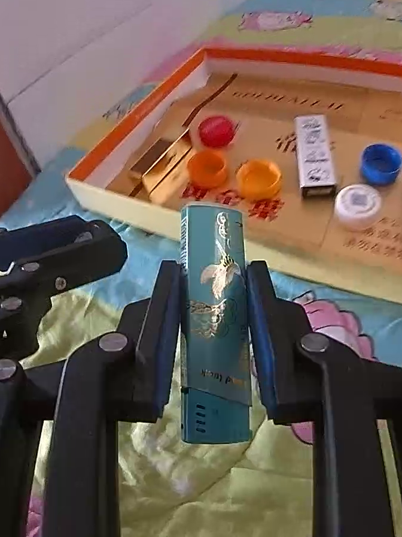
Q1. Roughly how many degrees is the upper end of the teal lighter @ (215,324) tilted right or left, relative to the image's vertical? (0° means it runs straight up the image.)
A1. 1° left

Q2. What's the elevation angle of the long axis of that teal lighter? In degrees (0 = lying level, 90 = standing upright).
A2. 16°

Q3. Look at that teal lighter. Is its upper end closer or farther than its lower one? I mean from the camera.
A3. farther

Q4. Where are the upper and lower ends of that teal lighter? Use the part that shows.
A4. (213,202) and (218,444)

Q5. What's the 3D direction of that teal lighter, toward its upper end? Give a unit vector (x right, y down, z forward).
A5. x=-0.01, y=-0.95, z=0.30

